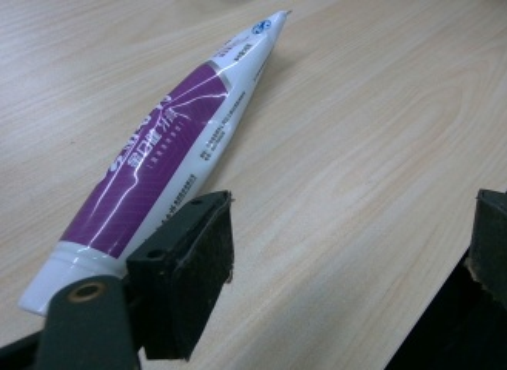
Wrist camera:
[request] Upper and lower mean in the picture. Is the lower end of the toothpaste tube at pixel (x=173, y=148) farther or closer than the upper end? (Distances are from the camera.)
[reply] Closer.
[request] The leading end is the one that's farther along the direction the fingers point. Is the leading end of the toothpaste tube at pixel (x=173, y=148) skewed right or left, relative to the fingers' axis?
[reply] Right.
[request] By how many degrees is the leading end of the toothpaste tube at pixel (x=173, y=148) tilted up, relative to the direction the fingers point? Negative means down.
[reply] 38
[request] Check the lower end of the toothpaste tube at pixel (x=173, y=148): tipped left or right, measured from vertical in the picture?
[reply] Left.
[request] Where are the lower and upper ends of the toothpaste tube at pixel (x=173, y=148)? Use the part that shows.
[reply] (x=39, y=314) and (x=285, y=10)
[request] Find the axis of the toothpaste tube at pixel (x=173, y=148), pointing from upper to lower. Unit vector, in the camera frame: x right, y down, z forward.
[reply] (-0.44, 0.77, -0.46)
